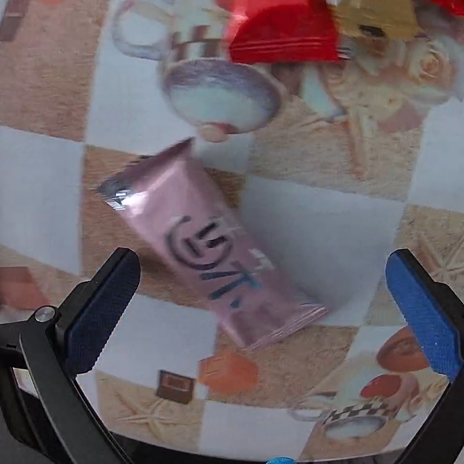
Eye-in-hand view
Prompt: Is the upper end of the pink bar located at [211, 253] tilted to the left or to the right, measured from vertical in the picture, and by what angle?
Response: to the left by 40°

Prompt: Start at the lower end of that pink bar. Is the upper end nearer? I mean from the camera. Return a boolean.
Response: true

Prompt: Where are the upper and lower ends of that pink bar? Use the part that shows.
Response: [136, 154] and [294, 345]

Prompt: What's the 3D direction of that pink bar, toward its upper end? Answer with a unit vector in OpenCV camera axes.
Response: x=-0.57, y=-0.74, z=-0.35

